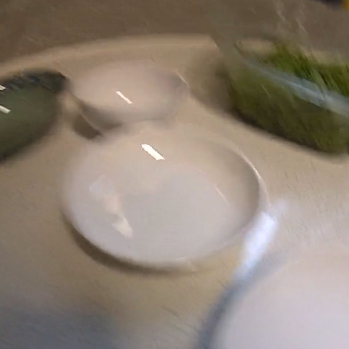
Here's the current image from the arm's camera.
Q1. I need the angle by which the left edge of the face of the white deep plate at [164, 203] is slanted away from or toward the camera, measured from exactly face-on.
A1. toward by 3 degrees

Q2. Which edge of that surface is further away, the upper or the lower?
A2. upper

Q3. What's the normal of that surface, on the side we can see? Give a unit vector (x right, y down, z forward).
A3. (0.07, -0.75, -0.66)

